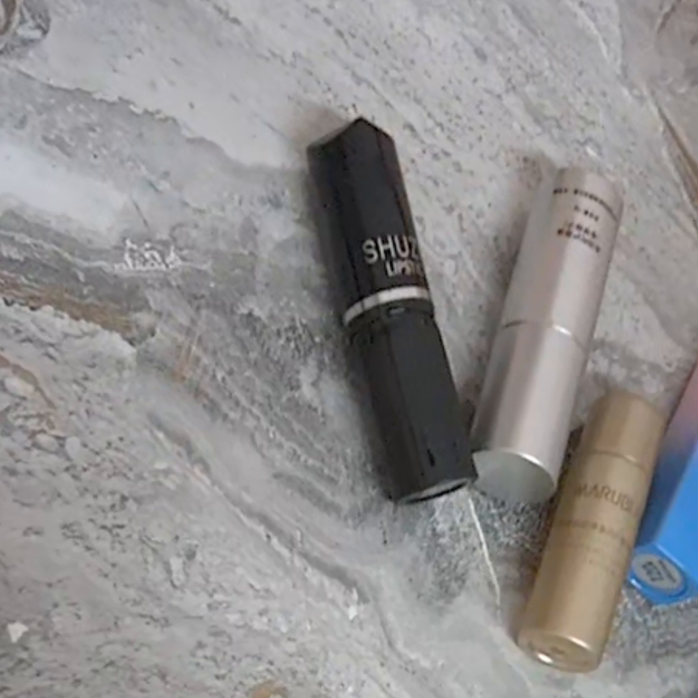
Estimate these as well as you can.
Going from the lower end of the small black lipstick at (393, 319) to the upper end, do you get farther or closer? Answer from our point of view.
farther
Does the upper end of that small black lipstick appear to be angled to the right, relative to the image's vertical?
no
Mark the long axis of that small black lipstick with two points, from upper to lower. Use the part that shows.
(347, 122) and (434, 497)
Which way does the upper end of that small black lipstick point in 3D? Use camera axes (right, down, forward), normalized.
x=-0.24, y=-0.94, z=0.23
